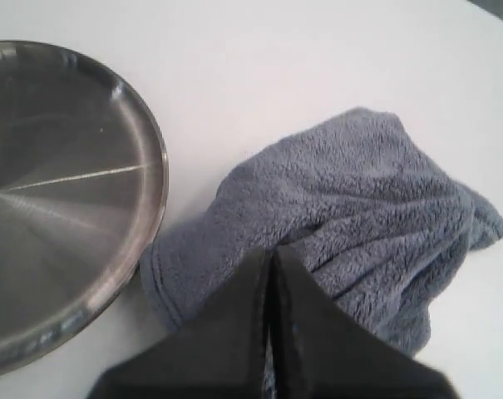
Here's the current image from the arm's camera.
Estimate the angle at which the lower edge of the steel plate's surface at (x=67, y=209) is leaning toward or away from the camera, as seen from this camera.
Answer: Toward by 20°.
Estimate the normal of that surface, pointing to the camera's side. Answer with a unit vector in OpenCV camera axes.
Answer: (0.09, -0.35, -0.93)
